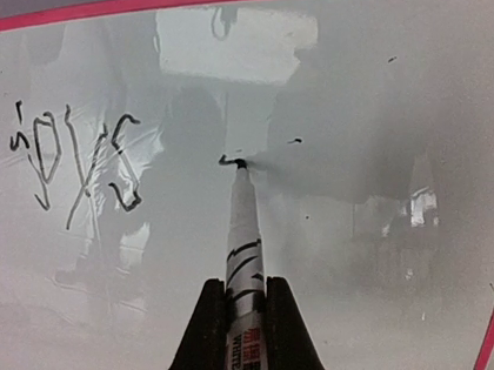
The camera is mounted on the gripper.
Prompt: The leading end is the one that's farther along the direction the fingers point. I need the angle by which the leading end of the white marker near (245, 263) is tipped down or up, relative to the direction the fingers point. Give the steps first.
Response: Ends: upper (243, 156); lower (247, 369)
Axis, lower to upper (right, down, forward): x=-0.01, y=-0.46, z=0.89
Fingers: x=0.00, y=-0.64, z=0.77
Result: 12° down

